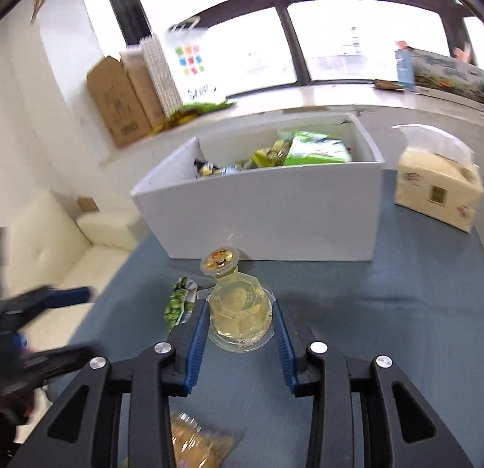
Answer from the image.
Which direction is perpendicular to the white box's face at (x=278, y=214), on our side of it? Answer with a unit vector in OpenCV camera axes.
[-0.28, 0.66, -0.70]
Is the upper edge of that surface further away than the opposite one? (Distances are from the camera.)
no
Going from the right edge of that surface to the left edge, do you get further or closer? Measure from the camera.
further
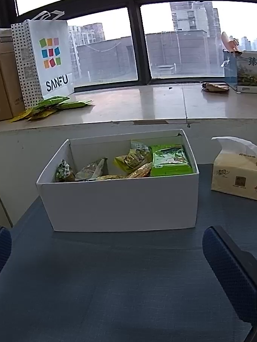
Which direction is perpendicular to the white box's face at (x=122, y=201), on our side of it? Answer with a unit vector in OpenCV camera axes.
[-0.06, 0.51, -0.86]
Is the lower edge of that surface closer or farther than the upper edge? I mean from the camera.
farther
